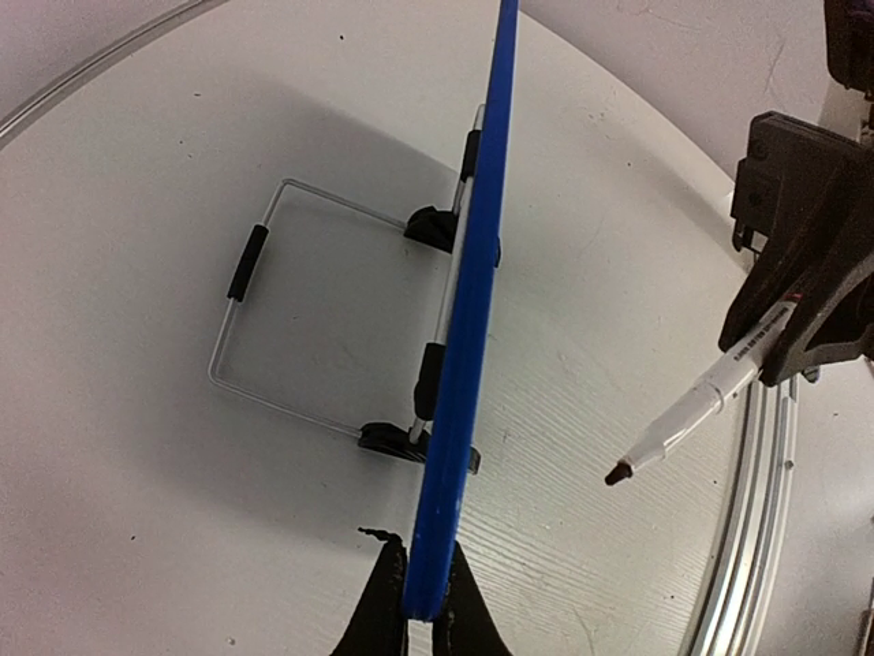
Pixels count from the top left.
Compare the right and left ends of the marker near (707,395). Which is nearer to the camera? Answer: Left
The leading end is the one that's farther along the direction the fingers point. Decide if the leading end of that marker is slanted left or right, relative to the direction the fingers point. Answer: Right
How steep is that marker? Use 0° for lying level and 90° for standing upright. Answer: 16 degrees
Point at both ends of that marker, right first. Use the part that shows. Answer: (799,295) and (607,485)
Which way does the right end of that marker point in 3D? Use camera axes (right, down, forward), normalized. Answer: [0.84, -0.49, 0.22]
